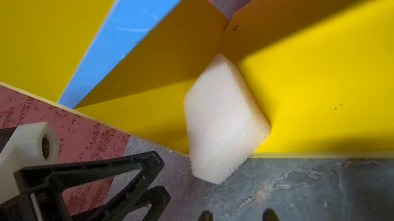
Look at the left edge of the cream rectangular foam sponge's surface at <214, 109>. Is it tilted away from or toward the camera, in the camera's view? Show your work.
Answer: Normal (right, down, forward): x=-0.76, y=-0.44, z=-0.49
Result: Away.
